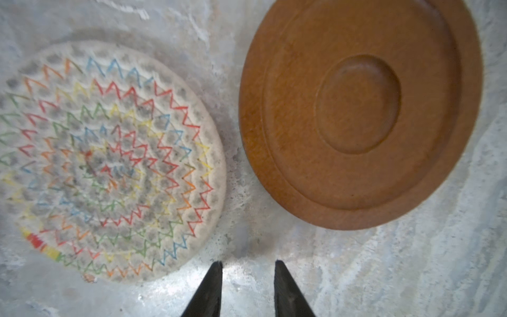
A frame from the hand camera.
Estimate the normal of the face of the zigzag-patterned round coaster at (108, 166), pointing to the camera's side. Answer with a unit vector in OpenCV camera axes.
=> x=0.12, y=0.14, z=-0.98
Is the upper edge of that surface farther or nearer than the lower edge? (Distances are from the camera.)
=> Nearer
